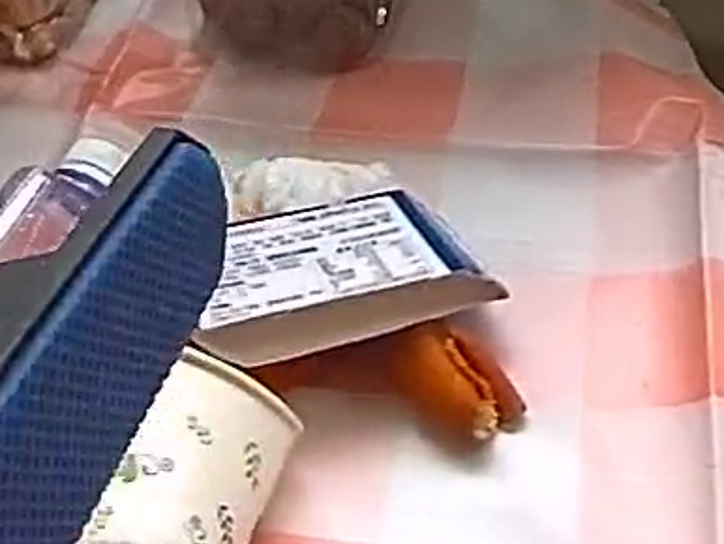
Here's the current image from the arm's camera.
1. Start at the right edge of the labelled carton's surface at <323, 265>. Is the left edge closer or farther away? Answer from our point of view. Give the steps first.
Normal (right, down, forward): (-0.08, -0.82, -0.56)
Result: farther away
